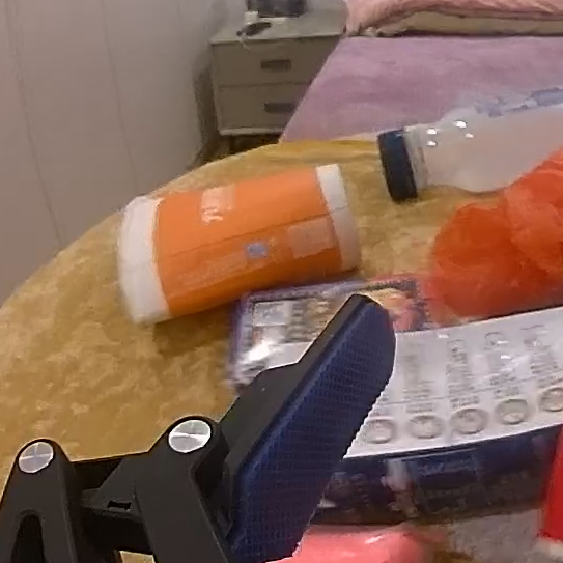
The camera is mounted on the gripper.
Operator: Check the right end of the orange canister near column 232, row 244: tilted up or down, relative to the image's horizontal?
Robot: up
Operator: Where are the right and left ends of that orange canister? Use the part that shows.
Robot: column 352, row 208 and column 114, row 279
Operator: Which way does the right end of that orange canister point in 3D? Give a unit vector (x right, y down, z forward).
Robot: [0.95, -0.31, 0.02]
